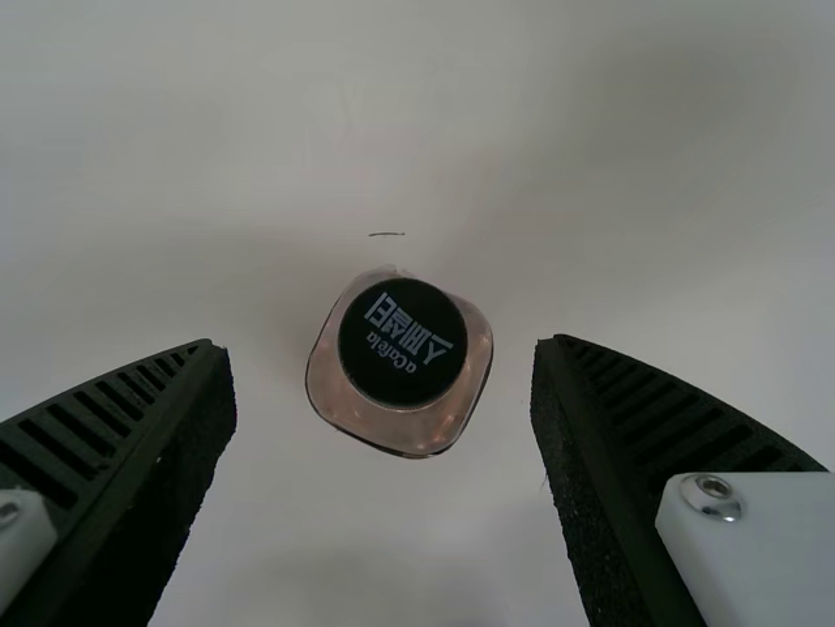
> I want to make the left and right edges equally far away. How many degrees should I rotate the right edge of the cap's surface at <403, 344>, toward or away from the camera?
Turn it toward the camera by 3 degrees.
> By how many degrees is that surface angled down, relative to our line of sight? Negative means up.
-9
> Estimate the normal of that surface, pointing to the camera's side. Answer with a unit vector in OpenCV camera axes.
(0.08, -0.21, -0.97)
